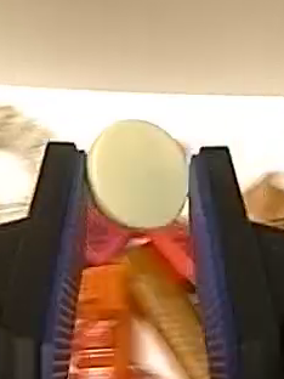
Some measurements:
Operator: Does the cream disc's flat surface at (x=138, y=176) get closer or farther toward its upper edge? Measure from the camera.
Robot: Farther.
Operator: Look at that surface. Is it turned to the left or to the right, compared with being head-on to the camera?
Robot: Right.
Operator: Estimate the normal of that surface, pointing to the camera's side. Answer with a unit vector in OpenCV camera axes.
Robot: x=0.24, y=-0.18, z=-0.95
